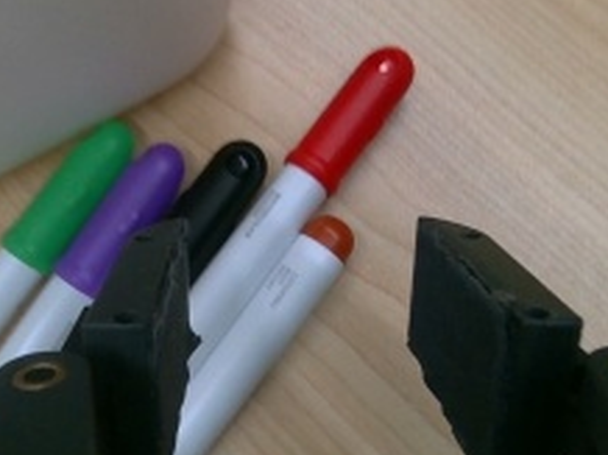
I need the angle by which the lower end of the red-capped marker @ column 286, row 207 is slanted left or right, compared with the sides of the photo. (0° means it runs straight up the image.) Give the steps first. Ends: lower column 174, row 360; upper column 401, row 50
Result: Left by 36°.
